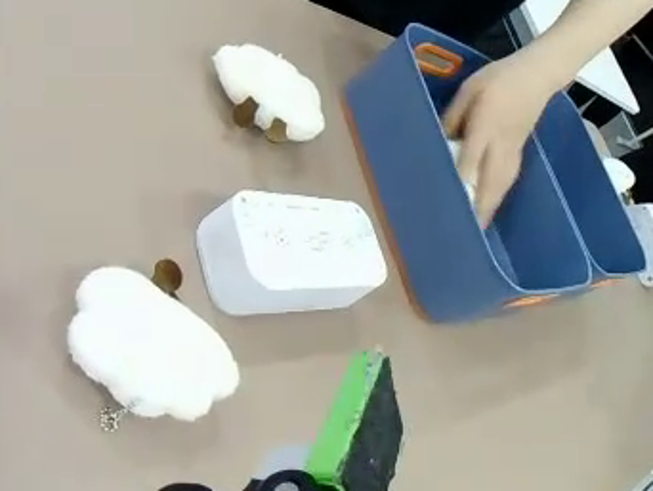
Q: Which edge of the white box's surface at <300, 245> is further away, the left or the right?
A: right
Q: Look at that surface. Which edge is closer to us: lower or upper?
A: lower
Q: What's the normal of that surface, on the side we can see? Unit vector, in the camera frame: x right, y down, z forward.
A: (0.66, -0.41, -0.63)
